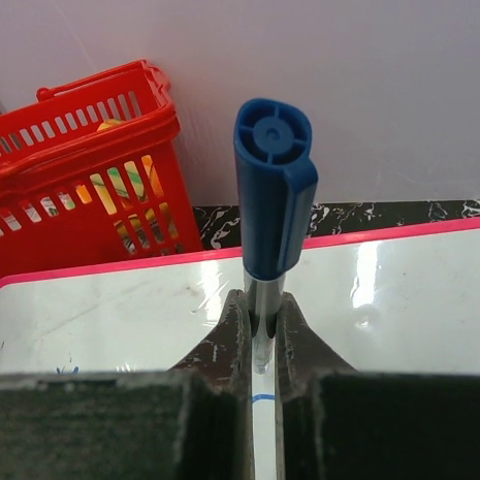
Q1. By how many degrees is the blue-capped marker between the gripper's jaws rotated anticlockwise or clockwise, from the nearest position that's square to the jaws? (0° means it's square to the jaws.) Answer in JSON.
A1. {"direction": "clockwise", "degrees": 3}

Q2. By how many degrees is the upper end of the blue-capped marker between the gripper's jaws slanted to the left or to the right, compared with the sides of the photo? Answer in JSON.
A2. {"direction": "right", "degrees": 5}

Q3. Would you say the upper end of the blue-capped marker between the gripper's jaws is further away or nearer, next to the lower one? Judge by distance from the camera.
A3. Nearer

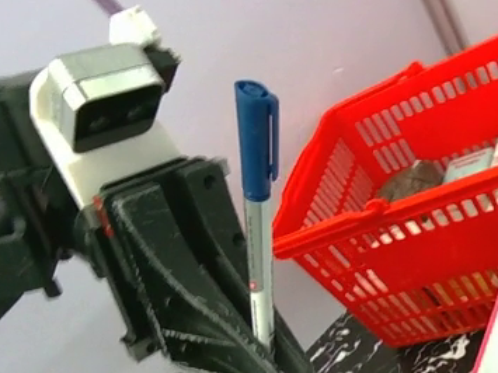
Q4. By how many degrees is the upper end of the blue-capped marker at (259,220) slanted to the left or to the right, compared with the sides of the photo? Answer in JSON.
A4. {"direction": "left", "degrees": 2}

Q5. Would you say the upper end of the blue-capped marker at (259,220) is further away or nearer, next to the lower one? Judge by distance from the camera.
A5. Nearer

